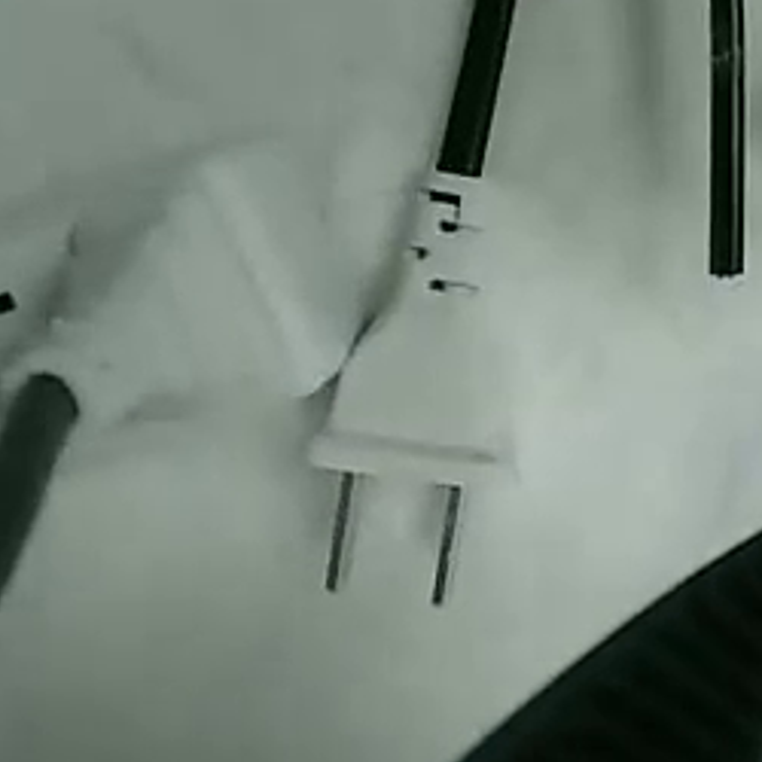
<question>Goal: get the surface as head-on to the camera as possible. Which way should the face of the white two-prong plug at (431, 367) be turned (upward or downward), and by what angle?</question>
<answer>turn it upward by 8°</answer>
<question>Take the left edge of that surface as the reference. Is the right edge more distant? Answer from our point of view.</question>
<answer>no</answer>
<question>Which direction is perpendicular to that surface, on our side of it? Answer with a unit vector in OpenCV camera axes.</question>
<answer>x=-0.30, y=0.14, z=-0.94</answer>
